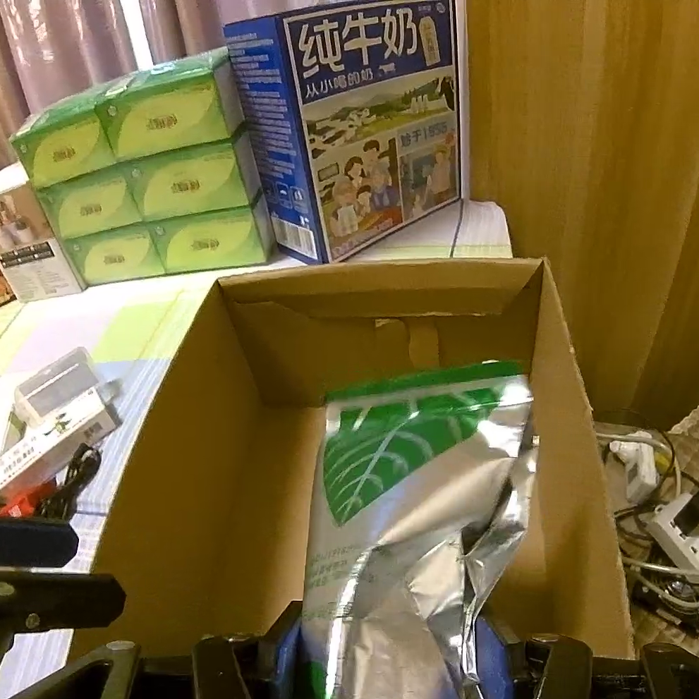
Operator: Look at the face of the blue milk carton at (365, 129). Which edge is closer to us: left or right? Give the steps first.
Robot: Normal (right, down, forward): [0.66, 0.42, -0.63]
Result: Left
